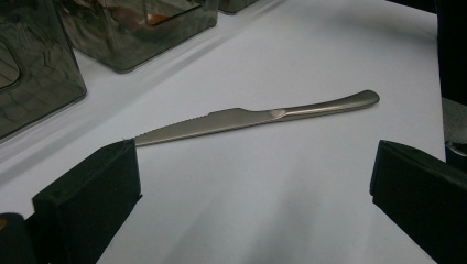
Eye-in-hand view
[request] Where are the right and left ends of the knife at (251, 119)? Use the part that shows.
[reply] (378, 100) and (134, 136)
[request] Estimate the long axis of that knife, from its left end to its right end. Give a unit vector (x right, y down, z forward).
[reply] [0.95, -0.15, 0.28]
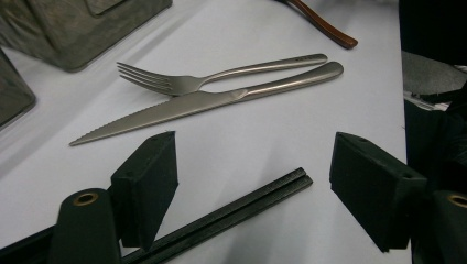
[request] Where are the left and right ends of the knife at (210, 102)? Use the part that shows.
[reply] (67, 136) and (343, 70)
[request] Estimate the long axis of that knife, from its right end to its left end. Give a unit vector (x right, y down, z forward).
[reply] [-0.92, 0.26, -0.29]
